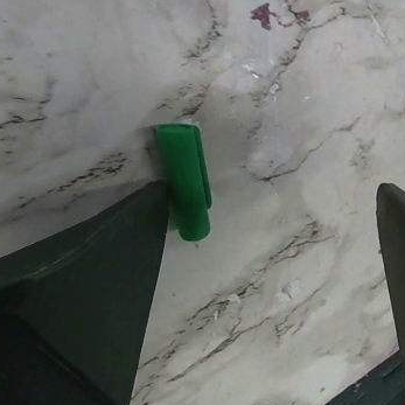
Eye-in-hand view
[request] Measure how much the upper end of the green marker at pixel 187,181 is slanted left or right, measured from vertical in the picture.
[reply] Left by 10 deg.
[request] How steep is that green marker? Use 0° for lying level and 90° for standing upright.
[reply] 2 deg.
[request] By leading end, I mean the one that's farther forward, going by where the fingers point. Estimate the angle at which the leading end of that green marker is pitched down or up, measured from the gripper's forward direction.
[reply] Up by 64 deg.
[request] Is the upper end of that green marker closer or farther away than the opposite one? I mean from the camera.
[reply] Closer.
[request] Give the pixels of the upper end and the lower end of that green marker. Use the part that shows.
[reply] 176,122 and 197,240
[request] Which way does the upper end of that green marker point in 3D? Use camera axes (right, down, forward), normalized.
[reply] (-0.15, -0.84, -0.52)
